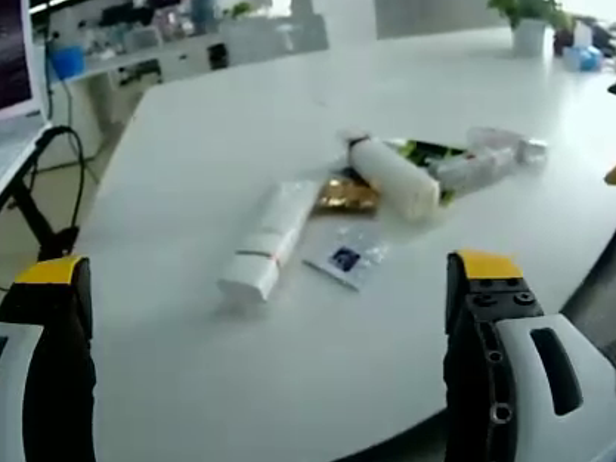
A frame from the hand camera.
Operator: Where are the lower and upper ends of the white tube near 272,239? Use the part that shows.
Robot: 237,301 and 305,175
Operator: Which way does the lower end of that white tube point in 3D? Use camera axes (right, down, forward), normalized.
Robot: x=-0.22, y=0.60, z=-0.77
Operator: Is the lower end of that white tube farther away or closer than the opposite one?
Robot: Closer
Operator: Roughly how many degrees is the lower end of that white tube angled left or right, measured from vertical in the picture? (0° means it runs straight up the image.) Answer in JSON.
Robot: {"direction": "left", "degrees": 28}
